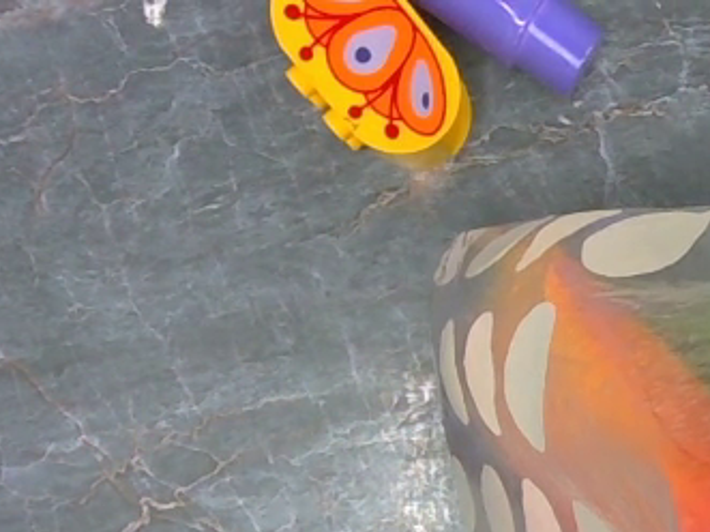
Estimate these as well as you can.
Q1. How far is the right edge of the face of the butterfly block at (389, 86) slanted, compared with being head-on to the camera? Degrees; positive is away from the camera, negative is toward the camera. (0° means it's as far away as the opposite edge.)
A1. -11

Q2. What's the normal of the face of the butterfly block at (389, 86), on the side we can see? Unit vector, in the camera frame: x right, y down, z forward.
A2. [-0.22, -0.04, -0.97]

